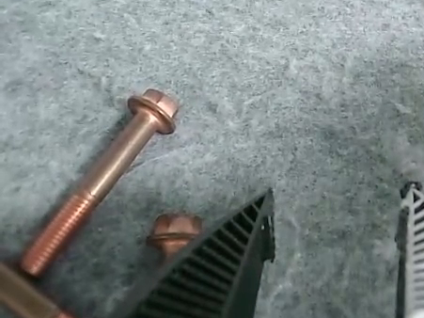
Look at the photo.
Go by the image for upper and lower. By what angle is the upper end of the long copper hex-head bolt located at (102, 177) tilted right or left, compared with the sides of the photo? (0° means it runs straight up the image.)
Right by 37°.
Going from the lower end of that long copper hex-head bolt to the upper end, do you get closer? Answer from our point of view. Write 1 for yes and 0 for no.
0
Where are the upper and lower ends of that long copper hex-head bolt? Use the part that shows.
(166, 94) and (29, 273)
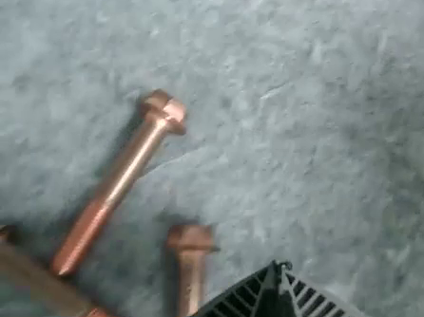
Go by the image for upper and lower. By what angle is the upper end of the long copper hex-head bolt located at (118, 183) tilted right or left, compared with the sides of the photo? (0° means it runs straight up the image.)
Right by 34°.
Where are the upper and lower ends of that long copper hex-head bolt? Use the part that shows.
(175, 99) and (56, 274)
